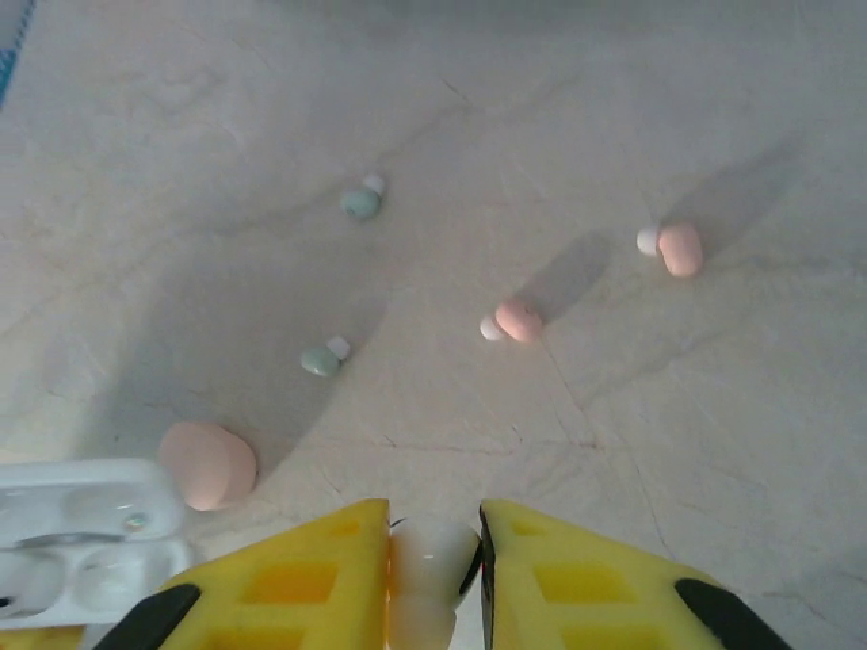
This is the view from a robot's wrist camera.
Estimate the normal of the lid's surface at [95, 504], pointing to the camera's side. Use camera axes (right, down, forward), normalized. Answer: (0.20, 0.24, -0.95)
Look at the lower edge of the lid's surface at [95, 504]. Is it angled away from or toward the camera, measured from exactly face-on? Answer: away
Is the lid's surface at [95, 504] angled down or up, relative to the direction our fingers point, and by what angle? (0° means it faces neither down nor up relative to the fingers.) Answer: 12° up
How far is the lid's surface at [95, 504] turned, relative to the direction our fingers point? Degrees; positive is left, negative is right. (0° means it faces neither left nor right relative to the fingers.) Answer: -12
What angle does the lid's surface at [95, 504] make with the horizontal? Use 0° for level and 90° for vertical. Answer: 45°
